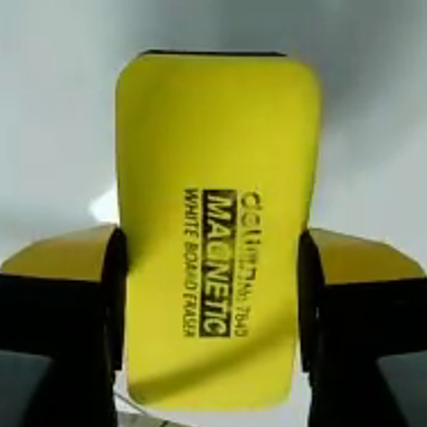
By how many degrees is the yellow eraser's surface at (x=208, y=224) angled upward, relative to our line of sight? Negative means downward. -25
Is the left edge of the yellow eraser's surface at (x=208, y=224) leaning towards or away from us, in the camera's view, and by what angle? Away by 2°.
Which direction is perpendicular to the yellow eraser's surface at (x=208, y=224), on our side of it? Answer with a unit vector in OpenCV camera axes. (-0.02, 0.41, -0.91)
